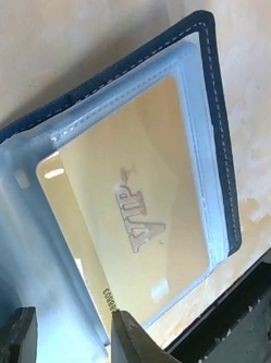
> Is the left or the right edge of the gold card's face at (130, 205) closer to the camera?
Left
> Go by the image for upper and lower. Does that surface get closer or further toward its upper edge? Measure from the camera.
Closer
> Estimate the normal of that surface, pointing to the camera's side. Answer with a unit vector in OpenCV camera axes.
[0.67, 0.27, -0.69]
